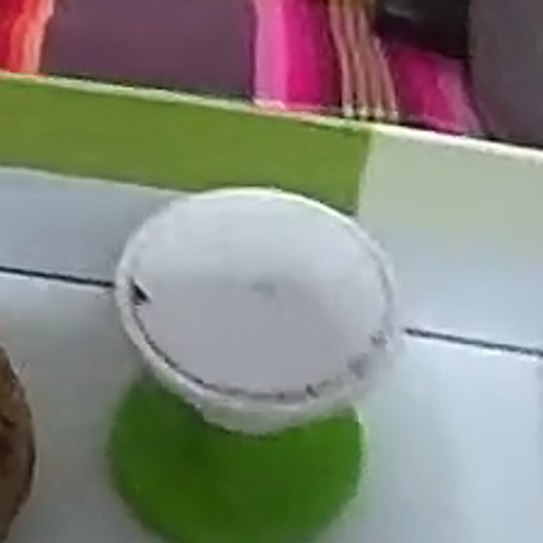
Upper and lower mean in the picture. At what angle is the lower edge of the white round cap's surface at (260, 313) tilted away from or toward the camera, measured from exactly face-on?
Toward by 40 deg
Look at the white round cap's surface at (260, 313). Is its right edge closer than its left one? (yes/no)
No
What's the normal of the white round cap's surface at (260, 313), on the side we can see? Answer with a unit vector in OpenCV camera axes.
x=0.14, y=-0.65, z=-0.74
